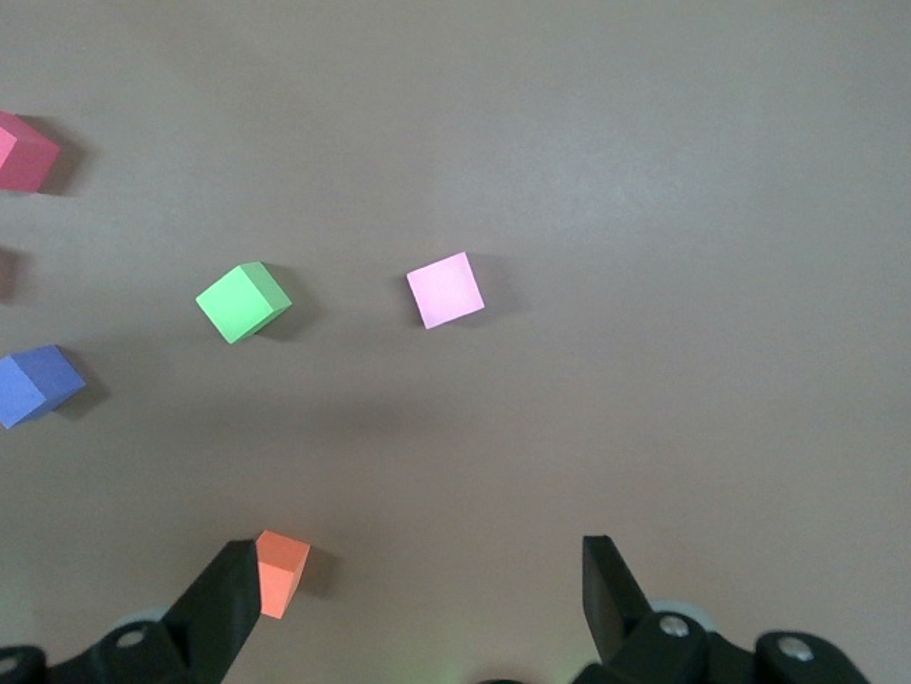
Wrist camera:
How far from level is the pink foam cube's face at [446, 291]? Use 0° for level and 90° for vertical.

1°

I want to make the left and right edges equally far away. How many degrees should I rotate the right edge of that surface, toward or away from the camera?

turn it away from the camera by 4°

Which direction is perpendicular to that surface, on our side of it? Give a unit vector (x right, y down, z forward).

[-0.06, 0.16, -0.98]

